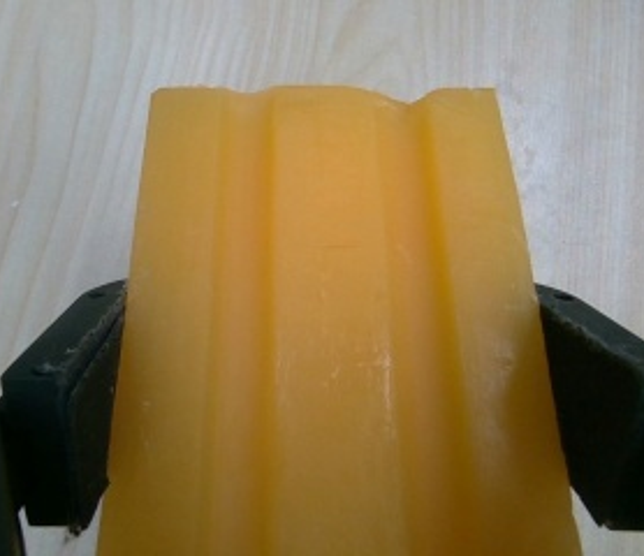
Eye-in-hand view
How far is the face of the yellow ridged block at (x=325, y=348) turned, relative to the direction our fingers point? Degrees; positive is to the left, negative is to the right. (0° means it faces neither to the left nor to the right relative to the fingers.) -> 0
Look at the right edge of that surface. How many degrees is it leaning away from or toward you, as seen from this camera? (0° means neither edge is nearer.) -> Away from me by 5°.
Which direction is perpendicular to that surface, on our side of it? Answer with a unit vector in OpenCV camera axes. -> [0.09, -0.26, -0.96]
